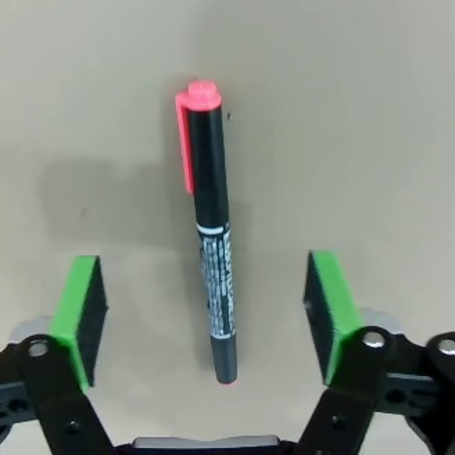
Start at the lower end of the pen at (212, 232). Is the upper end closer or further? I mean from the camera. closer
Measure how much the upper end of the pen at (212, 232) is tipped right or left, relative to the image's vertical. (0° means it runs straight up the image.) 6° left
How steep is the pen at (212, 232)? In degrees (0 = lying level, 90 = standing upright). 0°
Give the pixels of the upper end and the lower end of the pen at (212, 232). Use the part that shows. (195, 81) and (228, 383)
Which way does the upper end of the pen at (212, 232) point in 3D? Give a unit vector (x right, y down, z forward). [-0.07, -0.80, -0.60]
